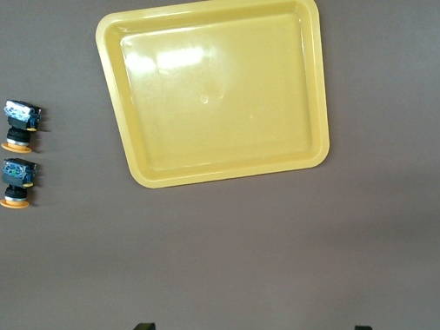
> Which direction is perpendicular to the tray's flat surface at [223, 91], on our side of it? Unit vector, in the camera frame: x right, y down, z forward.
(-0.13, 0.17, -0.98)
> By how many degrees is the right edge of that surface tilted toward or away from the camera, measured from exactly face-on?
7 deg toward the camera.
